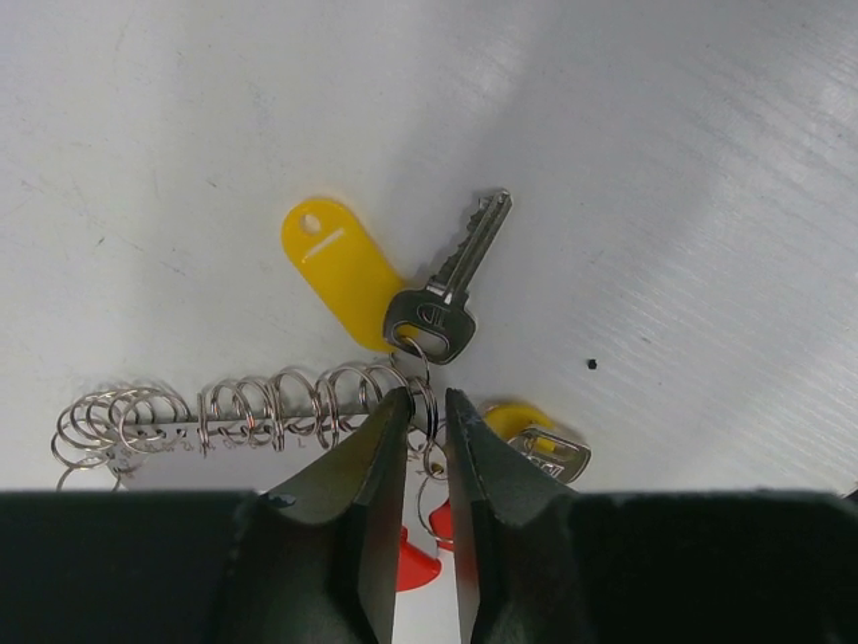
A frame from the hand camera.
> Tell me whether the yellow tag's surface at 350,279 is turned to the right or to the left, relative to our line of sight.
left
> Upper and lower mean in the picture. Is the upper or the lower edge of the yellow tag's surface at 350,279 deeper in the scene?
lower
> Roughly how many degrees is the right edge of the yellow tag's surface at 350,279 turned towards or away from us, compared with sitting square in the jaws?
towards by 12 degrees
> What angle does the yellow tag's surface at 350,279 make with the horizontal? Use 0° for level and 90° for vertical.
3 degrees
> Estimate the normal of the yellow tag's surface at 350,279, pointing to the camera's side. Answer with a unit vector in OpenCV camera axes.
(-0.20, 0.50, -0.84)
